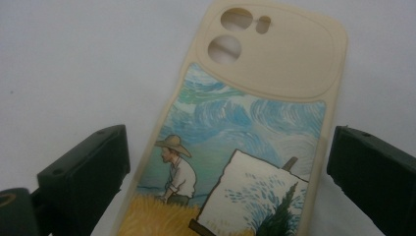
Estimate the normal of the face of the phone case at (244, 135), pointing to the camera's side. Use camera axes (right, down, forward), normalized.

(-0.06, -0.32, -0.95)

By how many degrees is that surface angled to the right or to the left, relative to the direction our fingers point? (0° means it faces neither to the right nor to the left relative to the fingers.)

left by 5 degrees

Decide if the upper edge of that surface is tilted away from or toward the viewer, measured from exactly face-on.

away

